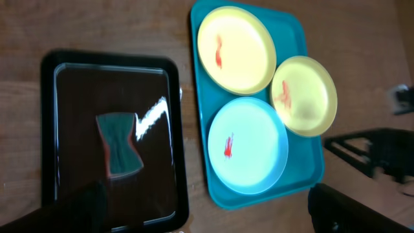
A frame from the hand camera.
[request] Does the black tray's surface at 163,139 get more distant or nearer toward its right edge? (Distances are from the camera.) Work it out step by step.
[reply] Normal (right, down, forward): [0.41, -0.14, -0.90]
Result: More distant.
